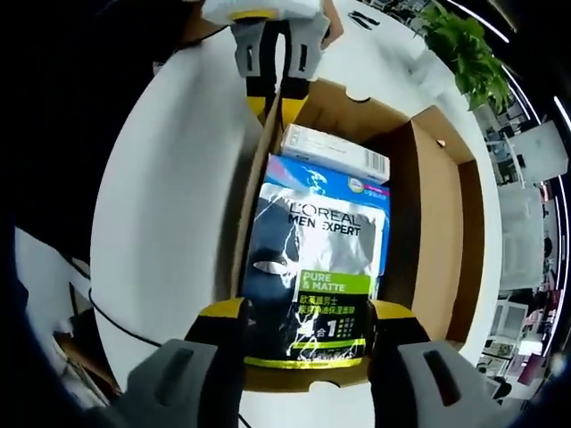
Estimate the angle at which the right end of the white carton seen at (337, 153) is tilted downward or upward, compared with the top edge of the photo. 18 deg downward
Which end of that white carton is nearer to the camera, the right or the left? The left end
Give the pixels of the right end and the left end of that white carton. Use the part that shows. (390, 173) and (283, 138)
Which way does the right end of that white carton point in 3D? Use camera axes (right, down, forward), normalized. (0.97, 0.19, 0.16)
